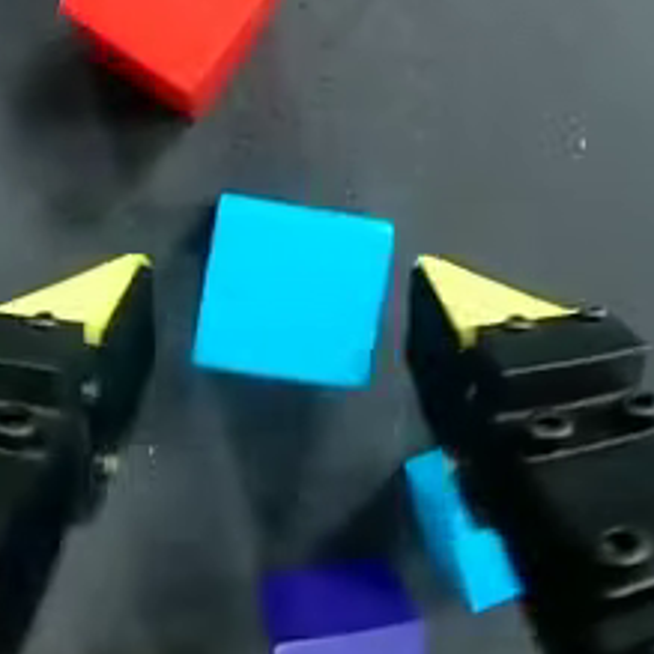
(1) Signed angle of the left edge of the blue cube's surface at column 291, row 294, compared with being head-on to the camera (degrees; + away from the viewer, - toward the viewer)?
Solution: -7
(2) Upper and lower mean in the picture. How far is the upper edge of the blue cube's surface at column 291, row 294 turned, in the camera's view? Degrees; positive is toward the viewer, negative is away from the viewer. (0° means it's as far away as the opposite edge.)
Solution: 6
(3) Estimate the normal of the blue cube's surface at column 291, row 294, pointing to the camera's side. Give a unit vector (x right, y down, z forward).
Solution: (0.18, 0.16, -0.97)
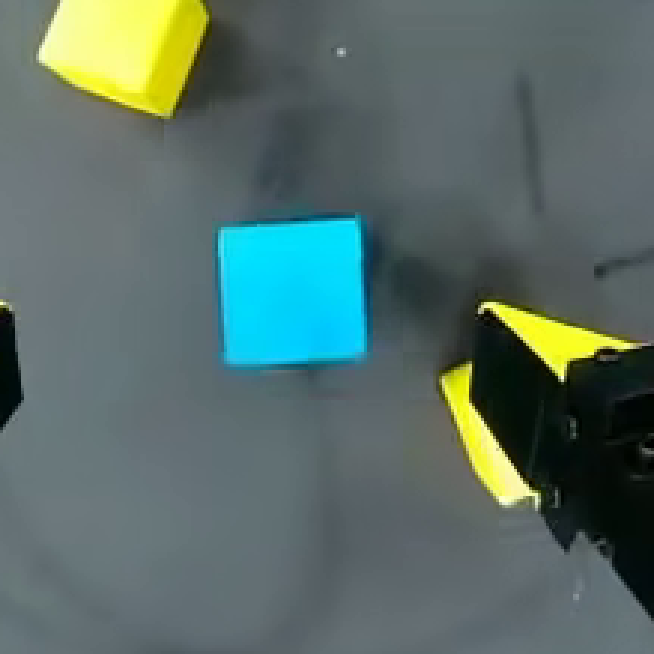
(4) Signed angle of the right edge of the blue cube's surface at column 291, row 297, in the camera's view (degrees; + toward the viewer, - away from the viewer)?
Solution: 3
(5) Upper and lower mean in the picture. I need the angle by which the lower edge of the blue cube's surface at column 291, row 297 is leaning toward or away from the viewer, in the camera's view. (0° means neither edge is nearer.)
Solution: 6° away
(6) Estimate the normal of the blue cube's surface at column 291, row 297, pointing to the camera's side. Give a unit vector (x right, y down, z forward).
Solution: (0.00, 0.16, -0.99)
